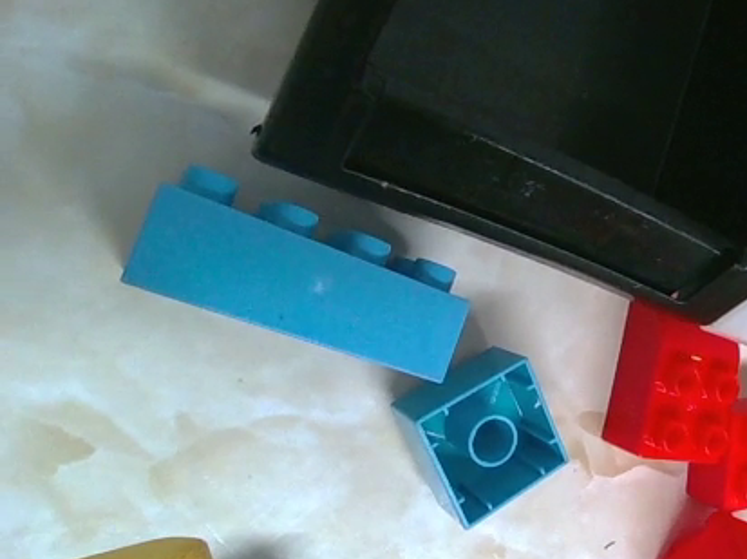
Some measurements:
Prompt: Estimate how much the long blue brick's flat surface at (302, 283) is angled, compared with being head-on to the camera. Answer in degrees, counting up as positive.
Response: -4

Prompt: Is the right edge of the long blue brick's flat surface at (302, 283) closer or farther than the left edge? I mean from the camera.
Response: Farther.

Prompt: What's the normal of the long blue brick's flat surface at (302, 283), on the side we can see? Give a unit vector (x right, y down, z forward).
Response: [0.28, 0.06, -0.96]

